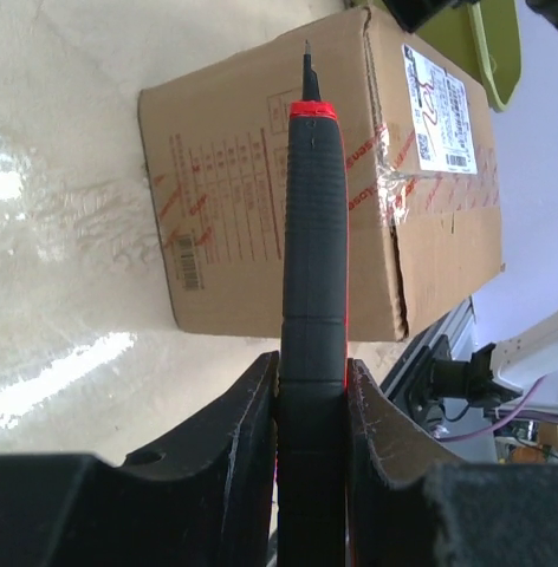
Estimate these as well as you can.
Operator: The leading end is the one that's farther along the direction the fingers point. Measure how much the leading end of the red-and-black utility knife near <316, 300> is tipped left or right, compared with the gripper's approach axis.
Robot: 0 deg.
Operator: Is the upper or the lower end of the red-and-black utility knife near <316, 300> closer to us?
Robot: The lower end.
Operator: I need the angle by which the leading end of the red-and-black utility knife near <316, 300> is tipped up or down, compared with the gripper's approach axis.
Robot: Up by 33 deg.
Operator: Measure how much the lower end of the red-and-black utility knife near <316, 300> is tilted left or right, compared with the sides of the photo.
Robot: 0 deg.
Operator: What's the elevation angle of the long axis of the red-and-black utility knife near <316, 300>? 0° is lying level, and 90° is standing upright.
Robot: 3 deg.
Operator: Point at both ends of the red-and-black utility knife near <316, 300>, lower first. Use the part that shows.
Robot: <315, 565> and <317, 43>
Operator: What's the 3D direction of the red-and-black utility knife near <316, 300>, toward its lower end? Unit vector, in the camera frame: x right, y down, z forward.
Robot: x=-0.02, y=0.99, z=-0.16
